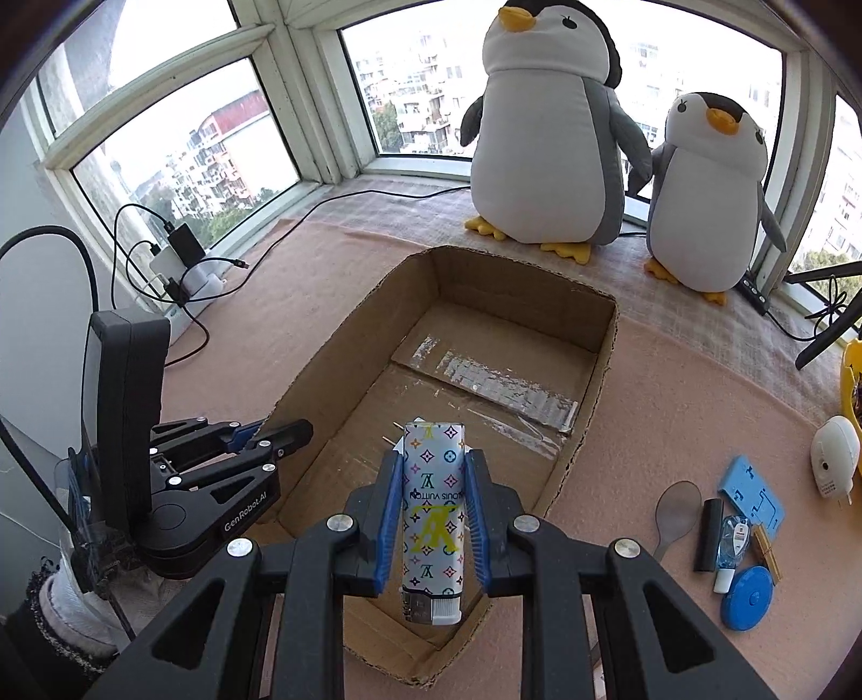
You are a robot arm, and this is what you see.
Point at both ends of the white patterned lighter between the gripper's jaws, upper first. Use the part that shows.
[433, 418] and [436, 621]
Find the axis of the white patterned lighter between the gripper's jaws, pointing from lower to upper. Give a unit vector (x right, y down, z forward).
[-0.01, -0.92, 0.39]
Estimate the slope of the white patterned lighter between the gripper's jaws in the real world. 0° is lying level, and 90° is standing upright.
14°
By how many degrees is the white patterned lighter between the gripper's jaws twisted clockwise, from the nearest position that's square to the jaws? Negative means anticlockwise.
-1
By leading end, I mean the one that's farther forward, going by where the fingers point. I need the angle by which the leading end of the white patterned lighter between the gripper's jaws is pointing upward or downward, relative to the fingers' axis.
56° upward
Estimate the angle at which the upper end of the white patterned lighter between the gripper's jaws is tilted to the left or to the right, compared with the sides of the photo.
1° to the left
